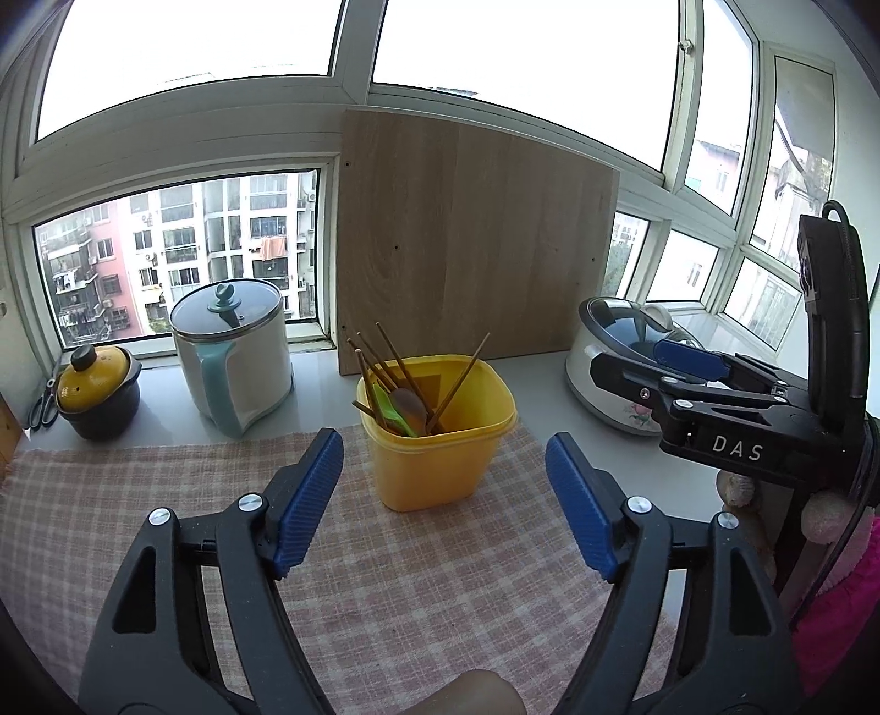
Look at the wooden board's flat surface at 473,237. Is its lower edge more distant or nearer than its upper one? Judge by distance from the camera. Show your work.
Normal (right, down, forward): x=0.37, y=0.44, z=-0.82
Result: more distant
